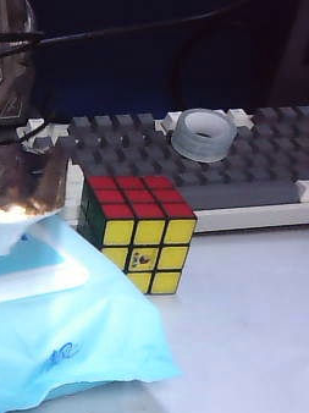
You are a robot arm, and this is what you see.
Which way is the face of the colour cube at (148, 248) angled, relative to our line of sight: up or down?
Down
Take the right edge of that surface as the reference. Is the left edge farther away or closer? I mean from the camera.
Closer
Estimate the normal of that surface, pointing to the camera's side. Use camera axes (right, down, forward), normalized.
[0.26, 0.49, -0.83]
